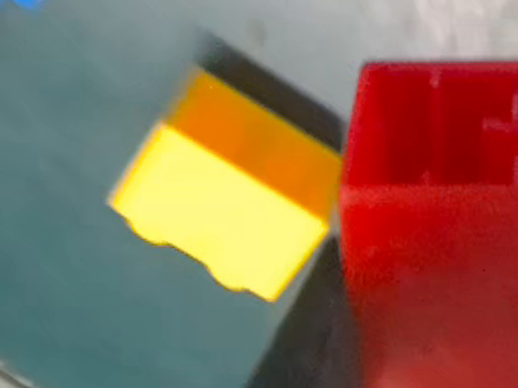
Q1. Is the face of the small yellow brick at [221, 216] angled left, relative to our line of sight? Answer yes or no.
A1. yes

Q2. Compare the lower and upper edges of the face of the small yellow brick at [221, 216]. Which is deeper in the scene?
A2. lower

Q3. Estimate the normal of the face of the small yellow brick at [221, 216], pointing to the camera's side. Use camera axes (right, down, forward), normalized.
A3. x=-0.23, y=0.62, z=-0.75

